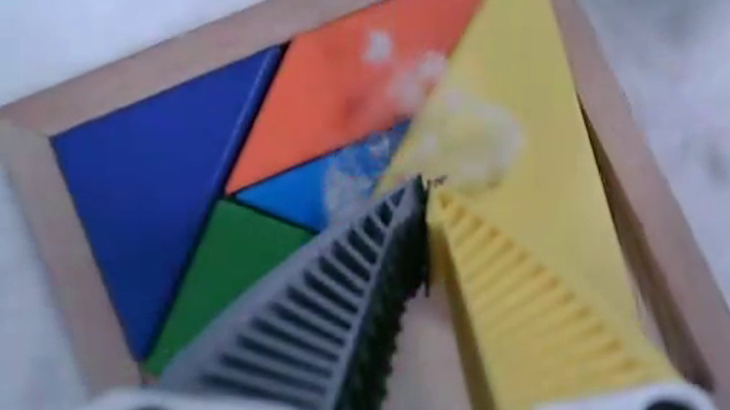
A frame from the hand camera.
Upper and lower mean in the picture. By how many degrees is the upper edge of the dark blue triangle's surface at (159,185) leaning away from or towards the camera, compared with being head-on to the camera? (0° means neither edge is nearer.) 7° towards the camera.
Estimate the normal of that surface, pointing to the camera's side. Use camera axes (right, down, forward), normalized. [-0.05, 0.15, -0.99]
